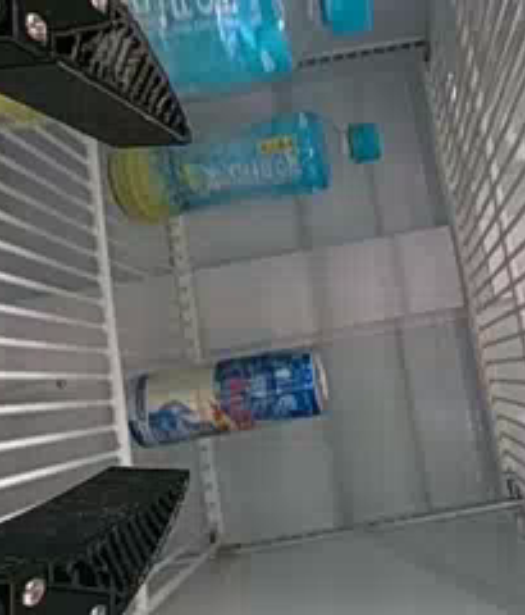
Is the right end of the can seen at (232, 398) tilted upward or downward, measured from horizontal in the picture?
Upward
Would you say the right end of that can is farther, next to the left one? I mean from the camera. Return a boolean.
False
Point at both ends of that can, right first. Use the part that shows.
(324, 377) and (130, 421)
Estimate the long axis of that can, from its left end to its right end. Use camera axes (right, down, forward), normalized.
[0.95, -0.22, -0.21]
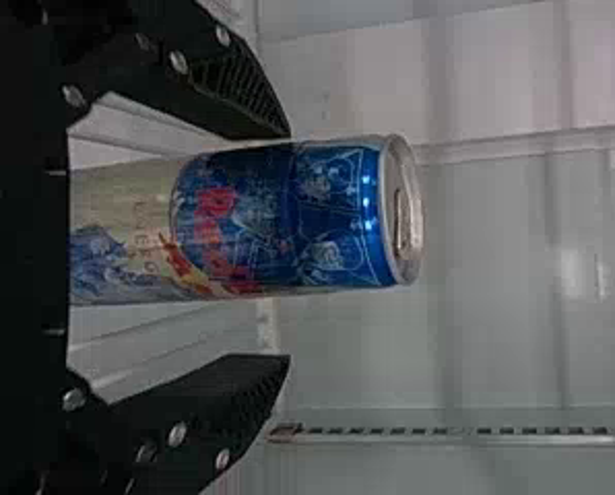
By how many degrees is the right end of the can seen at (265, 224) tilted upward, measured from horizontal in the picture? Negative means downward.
7
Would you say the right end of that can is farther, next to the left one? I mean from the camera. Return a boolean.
False
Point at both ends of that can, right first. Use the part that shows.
(422, 206) and (61, 247)
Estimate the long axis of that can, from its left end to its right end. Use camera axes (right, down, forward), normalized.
[0.90, -0.10, -0.43]
